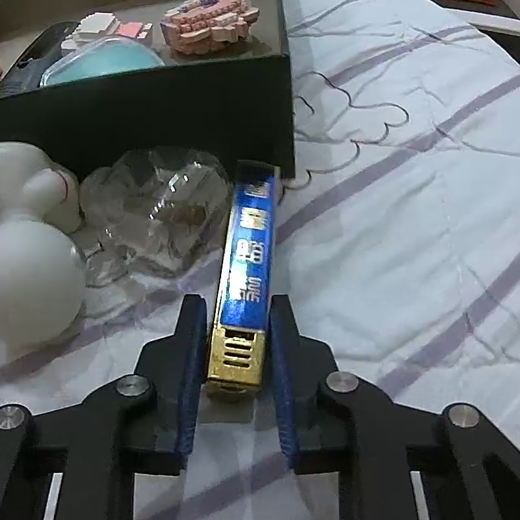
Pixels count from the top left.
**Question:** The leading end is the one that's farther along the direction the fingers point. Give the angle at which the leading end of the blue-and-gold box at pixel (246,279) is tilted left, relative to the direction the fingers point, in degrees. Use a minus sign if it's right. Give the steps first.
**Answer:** Ends: upper (259,162); lower (232,396)
Axis, lower to upper (right, down, forward): x=0.08, y=-0.84, z=0.54
Fingers: x=-0.06, y=-0.38, z=0.92
Result: -8

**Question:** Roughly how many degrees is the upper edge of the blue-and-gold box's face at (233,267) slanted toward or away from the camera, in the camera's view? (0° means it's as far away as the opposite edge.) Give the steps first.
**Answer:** Normal (right, down, forward): x=0.17, y=-0.53, z=-0.83
Result: 31° away from the camera.

